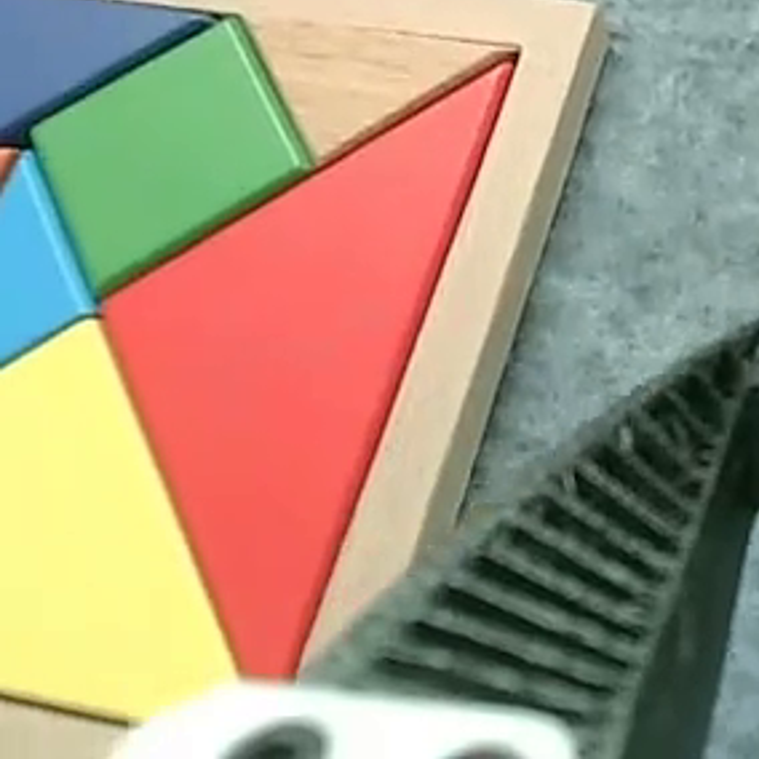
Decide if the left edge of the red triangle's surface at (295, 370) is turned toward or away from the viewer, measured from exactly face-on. Away
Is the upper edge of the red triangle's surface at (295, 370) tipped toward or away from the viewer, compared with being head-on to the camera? Away
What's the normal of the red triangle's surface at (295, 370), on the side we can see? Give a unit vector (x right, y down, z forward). x=-0.41, y=-0.27, z=-0.87
